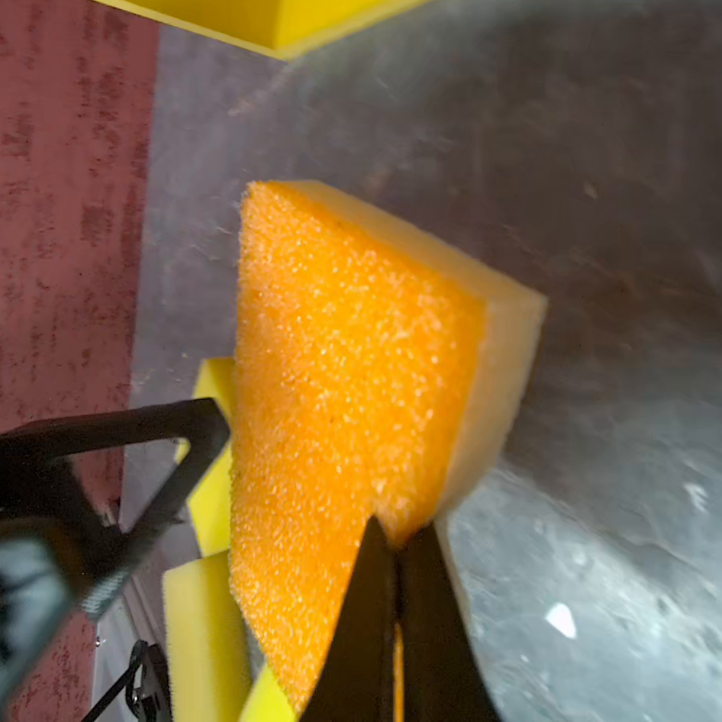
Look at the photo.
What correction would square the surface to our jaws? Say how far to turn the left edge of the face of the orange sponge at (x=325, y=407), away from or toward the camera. turn it 52 deg toward the camera
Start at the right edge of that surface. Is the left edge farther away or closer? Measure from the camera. farther away
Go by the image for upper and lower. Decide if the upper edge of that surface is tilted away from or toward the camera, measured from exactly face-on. toward
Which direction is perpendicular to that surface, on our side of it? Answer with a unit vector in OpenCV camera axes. (-0.81, 0.16, -0.56)
